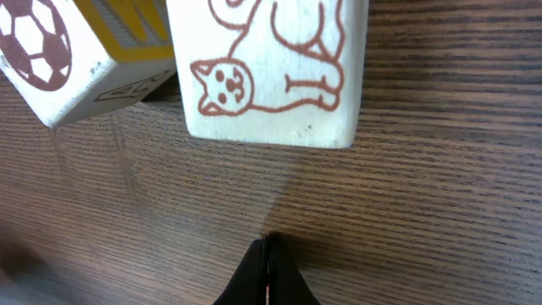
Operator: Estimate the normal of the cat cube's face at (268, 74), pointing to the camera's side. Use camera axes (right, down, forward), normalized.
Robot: (-0.31, 0.36, -0.88)
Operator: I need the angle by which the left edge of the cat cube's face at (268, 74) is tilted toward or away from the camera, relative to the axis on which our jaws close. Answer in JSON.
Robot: {"direction": "away", "degrees": 18}
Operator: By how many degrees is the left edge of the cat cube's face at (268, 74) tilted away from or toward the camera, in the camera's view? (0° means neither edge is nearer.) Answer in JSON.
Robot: {"direction": "away", "degrees": 19}
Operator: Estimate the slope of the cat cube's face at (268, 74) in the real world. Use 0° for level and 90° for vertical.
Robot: 1 degree.
